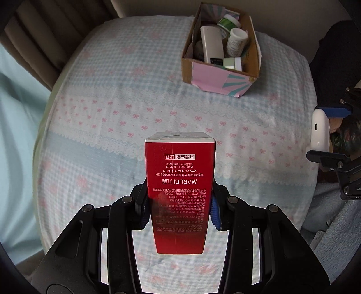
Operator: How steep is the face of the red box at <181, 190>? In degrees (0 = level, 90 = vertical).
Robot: 18 deg.
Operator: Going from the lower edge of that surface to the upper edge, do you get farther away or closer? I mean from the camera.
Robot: Closer.
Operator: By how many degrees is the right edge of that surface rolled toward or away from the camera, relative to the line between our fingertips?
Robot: 0 deg.
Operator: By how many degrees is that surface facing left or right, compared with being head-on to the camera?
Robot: 1 deg right.
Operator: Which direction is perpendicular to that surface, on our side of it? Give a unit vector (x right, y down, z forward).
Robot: (0.01, 0.18, -0.98)
